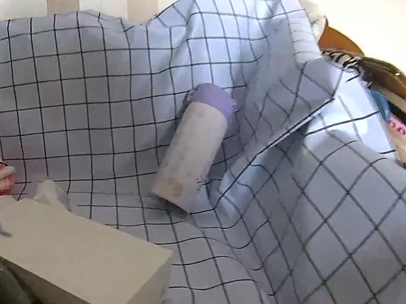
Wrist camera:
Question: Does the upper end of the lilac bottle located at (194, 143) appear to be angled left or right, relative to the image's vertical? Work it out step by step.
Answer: Ends: upper (219, 86); lower (167, 200)
Result: Right.

